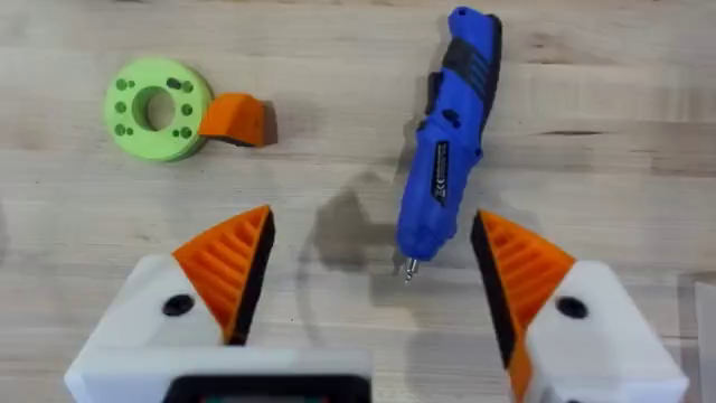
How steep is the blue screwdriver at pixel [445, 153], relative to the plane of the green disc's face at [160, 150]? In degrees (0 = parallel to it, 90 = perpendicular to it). 3°
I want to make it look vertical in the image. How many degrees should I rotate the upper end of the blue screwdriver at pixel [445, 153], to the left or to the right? Turn it 16° to the left
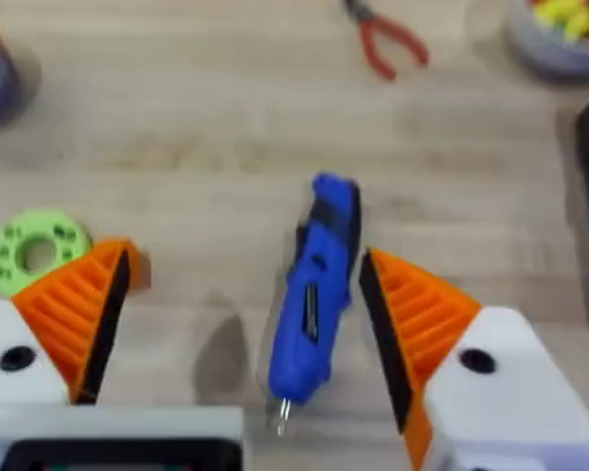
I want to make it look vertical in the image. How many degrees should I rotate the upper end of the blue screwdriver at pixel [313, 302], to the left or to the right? Turn it 14° to the left
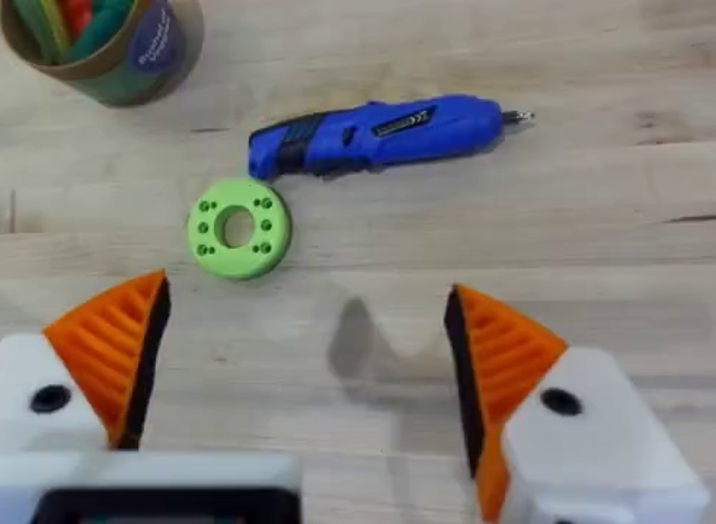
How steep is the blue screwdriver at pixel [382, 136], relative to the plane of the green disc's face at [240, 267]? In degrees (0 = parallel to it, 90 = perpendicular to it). 1°
